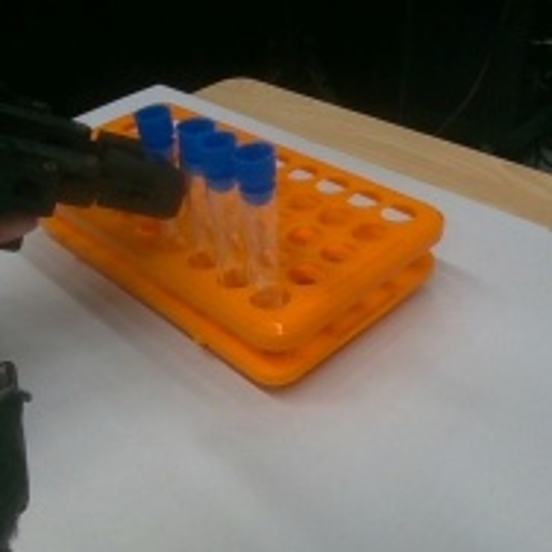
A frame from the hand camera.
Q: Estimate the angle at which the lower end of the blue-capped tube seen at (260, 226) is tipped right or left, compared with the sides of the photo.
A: Right by 5 degrees.
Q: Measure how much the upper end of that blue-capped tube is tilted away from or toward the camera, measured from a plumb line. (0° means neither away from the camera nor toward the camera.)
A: Toward the camera by 4 degrees.
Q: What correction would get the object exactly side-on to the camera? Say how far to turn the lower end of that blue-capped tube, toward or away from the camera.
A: Turn it toward the camera by 37 degrees.
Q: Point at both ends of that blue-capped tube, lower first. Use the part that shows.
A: (268, 307) and (252, 142)
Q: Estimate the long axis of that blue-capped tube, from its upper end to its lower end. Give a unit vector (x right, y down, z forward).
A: (0.06, 0.76, 0.65)
